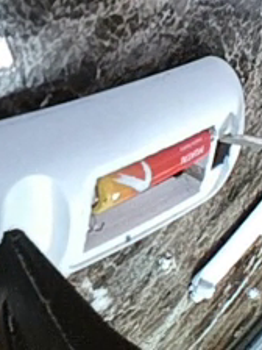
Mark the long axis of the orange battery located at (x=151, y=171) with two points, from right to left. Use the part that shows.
(x=214, y=139) and (x=88, y=200)
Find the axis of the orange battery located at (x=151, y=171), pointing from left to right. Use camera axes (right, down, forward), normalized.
[0.70, -0.30, 0.65]
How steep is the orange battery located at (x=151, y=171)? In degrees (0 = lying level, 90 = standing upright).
2 degrees
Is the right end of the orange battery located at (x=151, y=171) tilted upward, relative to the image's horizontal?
yes
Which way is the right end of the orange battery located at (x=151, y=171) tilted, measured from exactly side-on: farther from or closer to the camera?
farther
